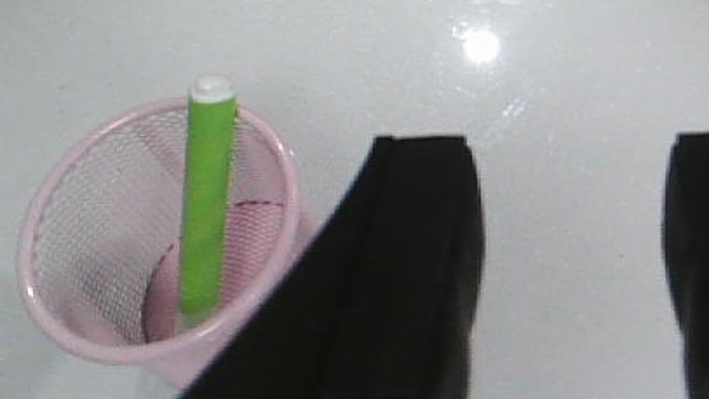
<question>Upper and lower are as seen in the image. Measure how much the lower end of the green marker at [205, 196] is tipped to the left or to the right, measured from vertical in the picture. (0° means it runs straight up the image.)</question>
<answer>to the left by 4°</answer>
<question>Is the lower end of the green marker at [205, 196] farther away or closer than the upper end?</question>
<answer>farther away</answer>
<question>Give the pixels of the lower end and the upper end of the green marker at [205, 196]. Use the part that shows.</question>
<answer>[196, 326] and [214, 75]</answer>
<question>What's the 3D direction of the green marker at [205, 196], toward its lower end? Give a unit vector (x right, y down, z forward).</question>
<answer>x=-0.08, y=0.81, z=0.59</answer>
